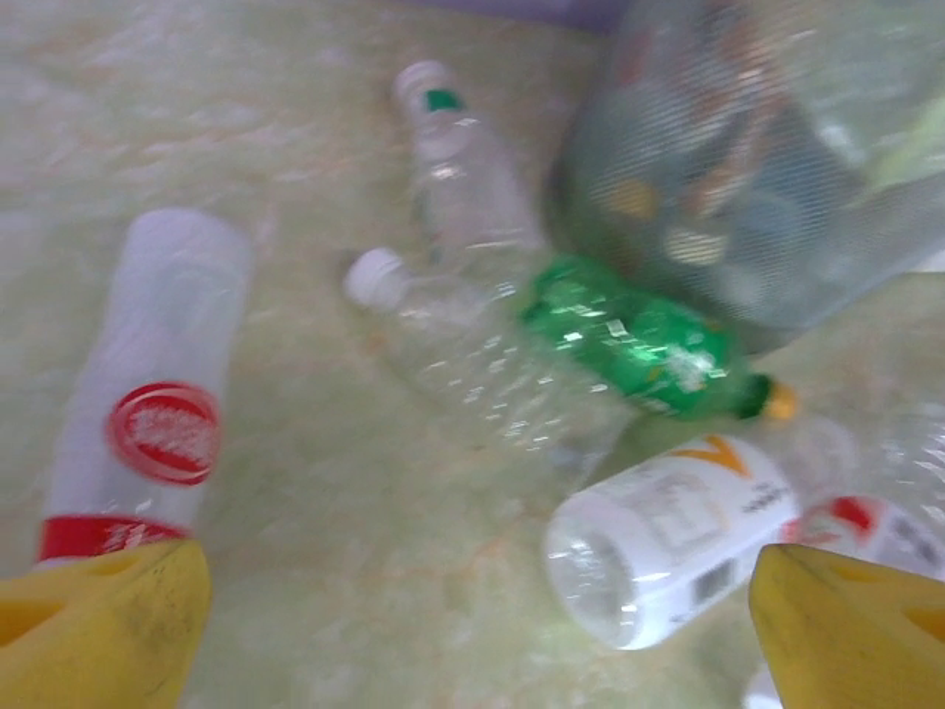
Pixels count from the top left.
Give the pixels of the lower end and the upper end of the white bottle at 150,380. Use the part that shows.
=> 107,564 and 191,209
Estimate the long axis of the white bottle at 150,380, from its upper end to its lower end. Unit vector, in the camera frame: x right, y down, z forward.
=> [0.08, 0.85, -0.52]
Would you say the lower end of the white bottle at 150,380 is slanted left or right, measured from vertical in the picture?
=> Left.
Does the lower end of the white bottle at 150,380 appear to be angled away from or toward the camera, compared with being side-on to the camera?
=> Toward the camera.
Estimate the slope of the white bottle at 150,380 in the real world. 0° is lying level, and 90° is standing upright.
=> 1 degree.
